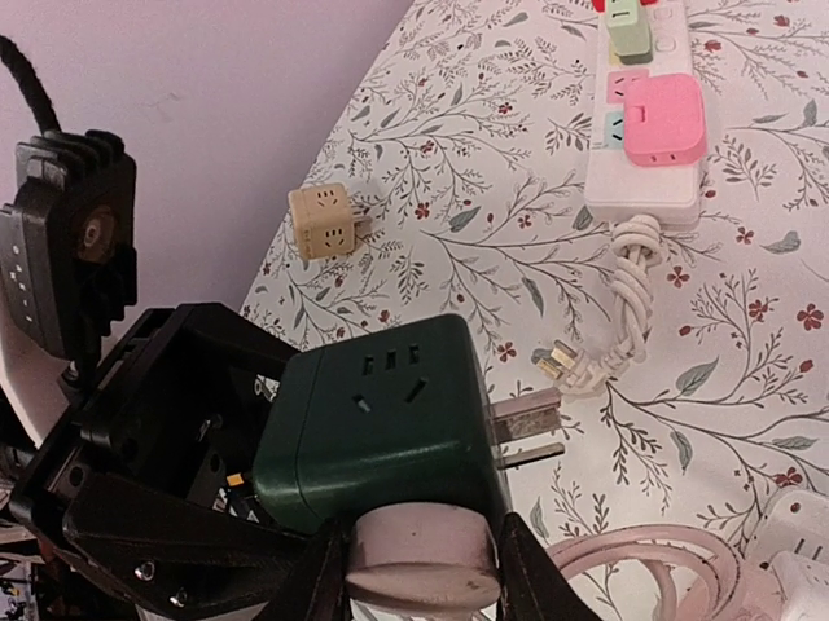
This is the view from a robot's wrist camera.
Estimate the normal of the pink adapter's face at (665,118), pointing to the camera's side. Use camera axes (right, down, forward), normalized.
(-0.70, -0.24, -0.67)
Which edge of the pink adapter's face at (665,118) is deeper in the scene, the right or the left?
Left
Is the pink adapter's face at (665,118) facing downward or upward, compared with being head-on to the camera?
Up
